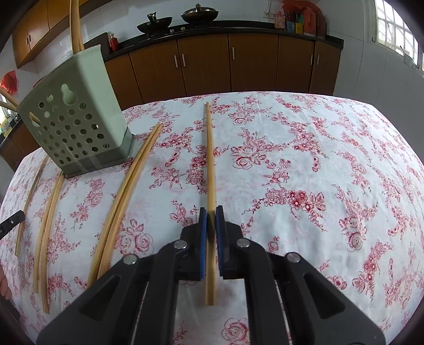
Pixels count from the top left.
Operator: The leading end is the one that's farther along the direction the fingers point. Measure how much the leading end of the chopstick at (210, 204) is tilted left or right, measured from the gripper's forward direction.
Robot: Left by 1 degree
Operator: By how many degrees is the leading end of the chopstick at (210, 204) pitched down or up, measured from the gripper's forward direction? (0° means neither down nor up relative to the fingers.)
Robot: Up by 35 degrees
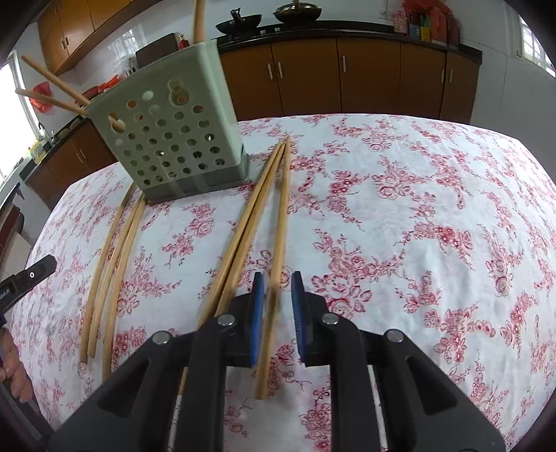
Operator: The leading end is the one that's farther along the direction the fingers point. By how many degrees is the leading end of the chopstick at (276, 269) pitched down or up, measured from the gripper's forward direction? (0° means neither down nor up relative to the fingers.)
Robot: Up by 39 degrees
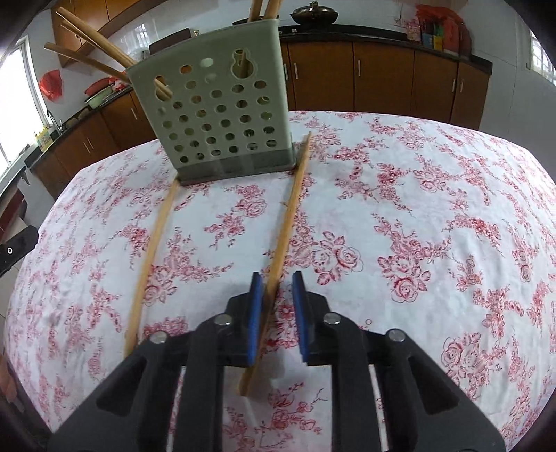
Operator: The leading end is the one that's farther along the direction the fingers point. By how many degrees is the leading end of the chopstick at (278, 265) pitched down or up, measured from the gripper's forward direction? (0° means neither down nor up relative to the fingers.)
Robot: Up by 38 degrees
